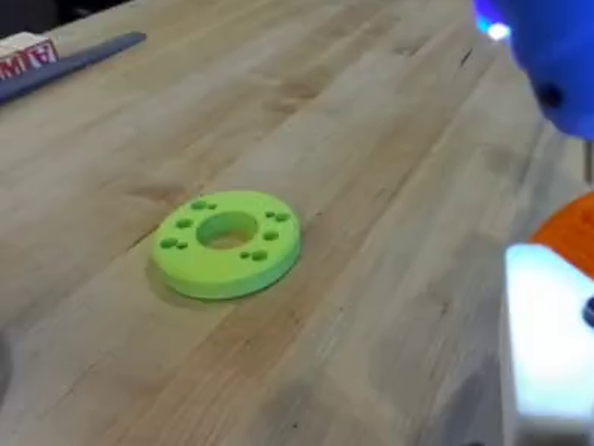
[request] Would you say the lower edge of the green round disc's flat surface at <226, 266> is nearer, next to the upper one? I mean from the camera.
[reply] yes
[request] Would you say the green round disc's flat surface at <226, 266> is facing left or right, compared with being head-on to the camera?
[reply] left
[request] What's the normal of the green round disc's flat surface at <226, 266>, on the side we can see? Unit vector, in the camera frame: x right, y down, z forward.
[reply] x=-0.08, y=-0.75, z=-0.66
